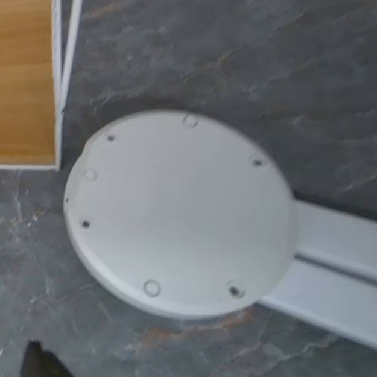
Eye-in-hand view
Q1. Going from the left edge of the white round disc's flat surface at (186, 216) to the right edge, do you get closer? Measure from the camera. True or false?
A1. False.

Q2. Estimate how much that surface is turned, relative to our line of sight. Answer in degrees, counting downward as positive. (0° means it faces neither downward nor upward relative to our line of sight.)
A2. -16

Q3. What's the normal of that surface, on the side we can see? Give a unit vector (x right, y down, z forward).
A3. x=0.19, y=-0.32, z=-0.93

